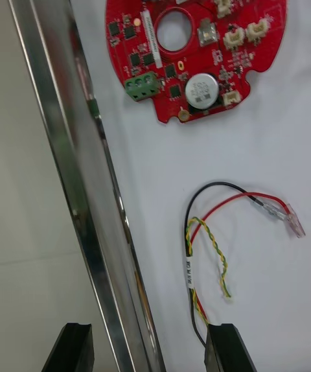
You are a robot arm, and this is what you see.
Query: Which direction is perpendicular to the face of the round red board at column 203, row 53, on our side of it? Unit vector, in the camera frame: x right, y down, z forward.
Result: x=-0.22, y=0.25, z=-0.95
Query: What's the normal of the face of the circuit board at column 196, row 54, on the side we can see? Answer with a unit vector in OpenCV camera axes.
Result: x=-0.22, y=0.25, z=-0.94
